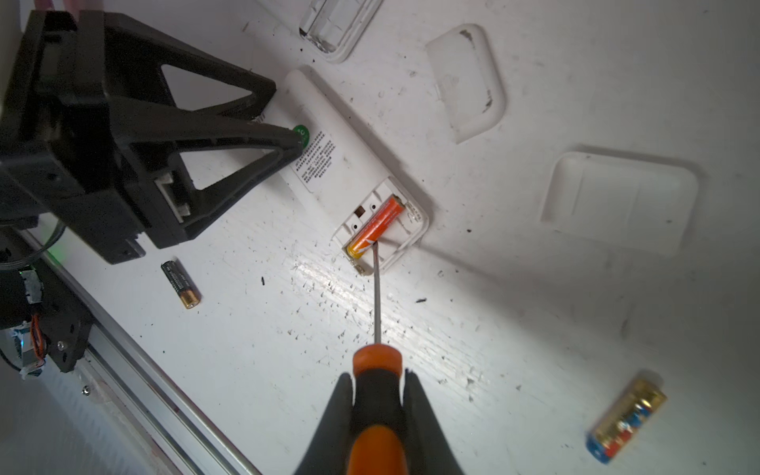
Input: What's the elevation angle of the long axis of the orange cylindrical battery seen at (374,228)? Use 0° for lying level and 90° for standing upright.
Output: 1 degree
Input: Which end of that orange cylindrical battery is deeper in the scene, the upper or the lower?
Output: the lower end
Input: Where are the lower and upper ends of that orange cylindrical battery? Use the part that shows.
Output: (350,256) and (398,199)
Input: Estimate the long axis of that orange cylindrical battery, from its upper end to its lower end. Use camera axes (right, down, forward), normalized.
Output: (-0.65, 0.70, 0.29)
